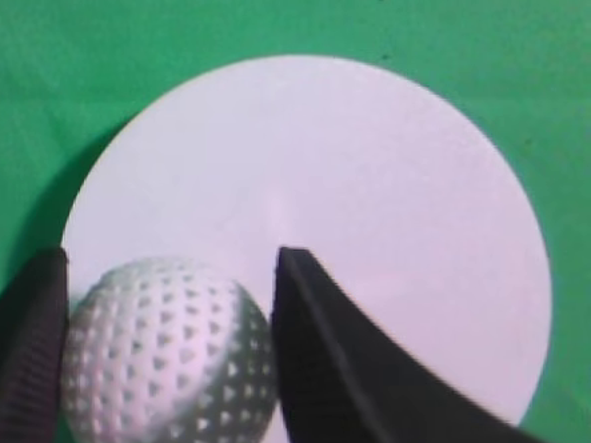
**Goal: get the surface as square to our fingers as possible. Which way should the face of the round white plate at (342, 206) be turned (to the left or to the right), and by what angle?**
Turn it 7 degrees right

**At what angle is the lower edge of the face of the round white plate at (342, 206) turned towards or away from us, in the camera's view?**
7 degrees away

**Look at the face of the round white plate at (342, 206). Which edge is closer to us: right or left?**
Left

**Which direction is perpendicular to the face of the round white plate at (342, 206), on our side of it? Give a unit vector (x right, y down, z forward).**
x=0.08, y=0.15, z=-0.99

